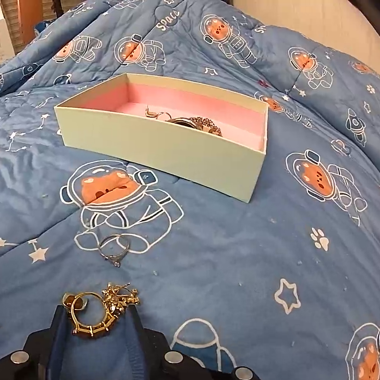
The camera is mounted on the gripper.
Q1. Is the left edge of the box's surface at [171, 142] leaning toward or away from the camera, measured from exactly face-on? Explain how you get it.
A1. Normal (right, down, forward): (-0.34, 0.55, -0.76)
Result: away from the camera

